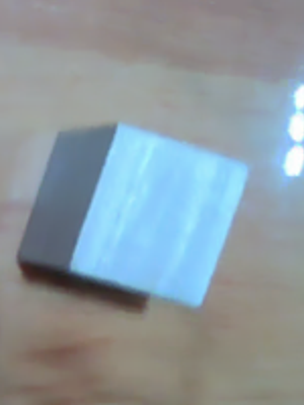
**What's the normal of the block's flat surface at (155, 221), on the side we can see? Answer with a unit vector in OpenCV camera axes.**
x=0.45, y=0.01, z=-0.89

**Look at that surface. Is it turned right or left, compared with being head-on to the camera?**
right

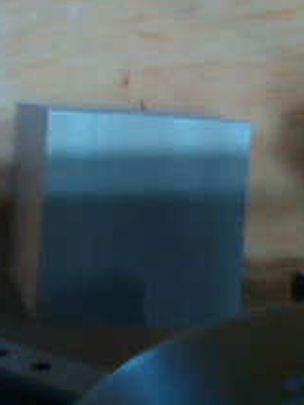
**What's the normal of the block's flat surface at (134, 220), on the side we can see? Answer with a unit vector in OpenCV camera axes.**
x=0.27, y=0.14, z=-0.95

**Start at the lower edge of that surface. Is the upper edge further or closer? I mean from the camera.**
closer

